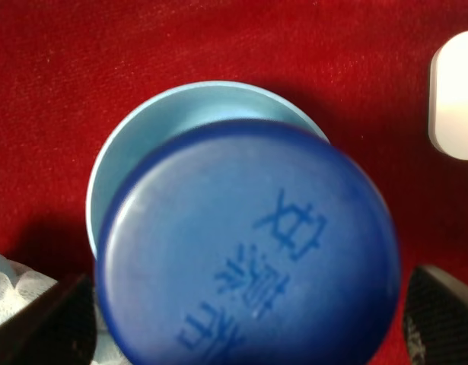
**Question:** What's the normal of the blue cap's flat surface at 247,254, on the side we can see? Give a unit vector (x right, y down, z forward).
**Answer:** x=-0.01, y=0.12, z=-0.99

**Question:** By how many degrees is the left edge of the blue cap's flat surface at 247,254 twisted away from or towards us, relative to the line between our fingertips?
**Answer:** 0 degrees

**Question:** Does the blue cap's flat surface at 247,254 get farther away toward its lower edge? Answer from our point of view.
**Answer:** Yes

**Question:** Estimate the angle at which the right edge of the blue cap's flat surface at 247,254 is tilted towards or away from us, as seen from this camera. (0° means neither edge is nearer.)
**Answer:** Away by 1 degree

